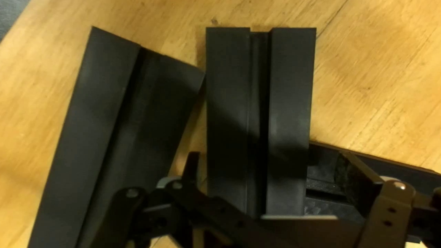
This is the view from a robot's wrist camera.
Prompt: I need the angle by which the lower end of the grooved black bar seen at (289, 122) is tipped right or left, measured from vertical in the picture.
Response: 3° left.

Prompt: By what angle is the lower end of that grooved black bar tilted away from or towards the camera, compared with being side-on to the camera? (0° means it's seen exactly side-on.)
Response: 13° away from the camera.

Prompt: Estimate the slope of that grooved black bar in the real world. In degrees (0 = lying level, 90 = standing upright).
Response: 2°.

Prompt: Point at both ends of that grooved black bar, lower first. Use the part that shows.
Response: (285, 216) and (294, 27)

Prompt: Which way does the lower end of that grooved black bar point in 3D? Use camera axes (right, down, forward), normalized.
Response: (0.02, 0.98, 0.21)

